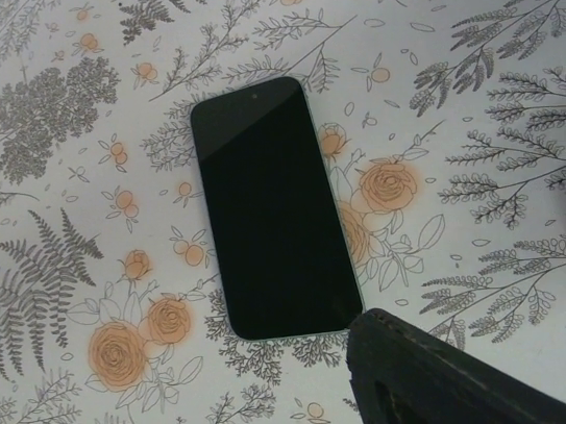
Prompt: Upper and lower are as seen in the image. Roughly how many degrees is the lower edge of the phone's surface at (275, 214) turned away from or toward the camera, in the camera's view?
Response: Toward by 7°

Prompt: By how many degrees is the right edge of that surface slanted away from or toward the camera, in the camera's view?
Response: Toward by 7°

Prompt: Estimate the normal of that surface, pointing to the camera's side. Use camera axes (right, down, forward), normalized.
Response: x=-0.10, y=-0.13, z=-0.99

